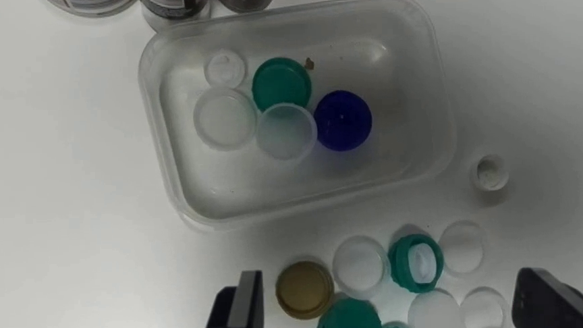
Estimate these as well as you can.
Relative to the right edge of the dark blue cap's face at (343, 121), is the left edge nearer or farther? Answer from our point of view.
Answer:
Nearer
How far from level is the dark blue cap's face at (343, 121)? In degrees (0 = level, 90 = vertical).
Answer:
3 deg
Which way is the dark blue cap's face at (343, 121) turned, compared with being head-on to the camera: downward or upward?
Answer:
Upward
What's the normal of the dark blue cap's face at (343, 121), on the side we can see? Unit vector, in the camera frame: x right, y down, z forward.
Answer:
x=0.21, y=-0.12, z=-0.97
